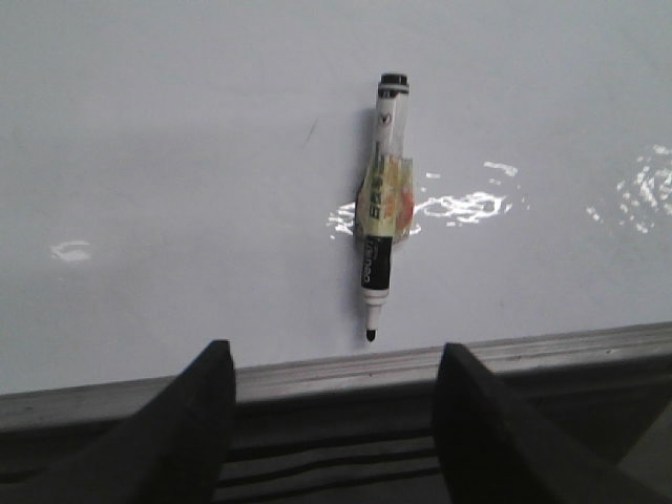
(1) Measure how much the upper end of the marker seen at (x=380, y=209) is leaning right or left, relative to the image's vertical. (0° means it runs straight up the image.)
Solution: right by 5°
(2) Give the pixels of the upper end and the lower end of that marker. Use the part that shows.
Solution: (x=391, y=73) and (x=370, y=340)
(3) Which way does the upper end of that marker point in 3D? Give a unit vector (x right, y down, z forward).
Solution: (0.07, -0.98, -0.18)
